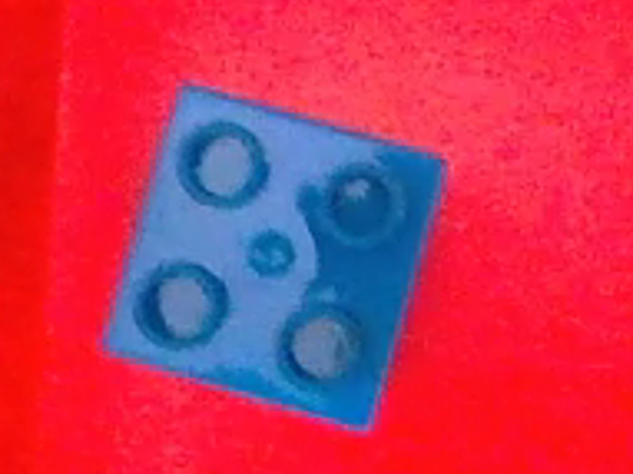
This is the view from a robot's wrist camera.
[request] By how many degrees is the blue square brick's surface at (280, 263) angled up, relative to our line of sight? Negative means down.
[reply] 3
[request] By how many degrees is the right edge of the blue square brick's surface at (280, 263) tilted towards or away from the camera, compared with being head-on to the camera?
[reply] 5 degrees towards
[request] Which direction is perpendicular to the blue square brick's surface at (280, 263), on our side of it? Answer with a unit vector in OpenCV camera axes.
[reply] [-0.06, -0.07, -1.00]
